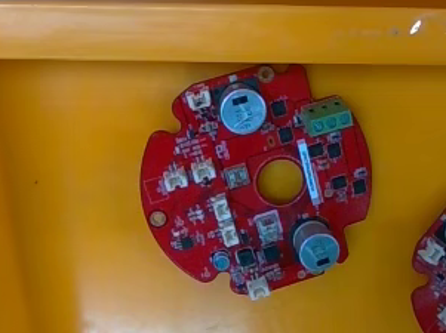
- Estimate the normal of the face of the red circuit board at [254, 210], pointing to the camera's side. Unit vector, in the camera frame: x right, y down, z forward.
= (0.09, 0.26, -0.96)
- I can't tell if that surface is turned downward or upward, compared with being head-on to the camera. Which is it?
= down
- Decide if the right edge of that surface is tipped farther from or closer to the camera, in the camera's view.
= farther
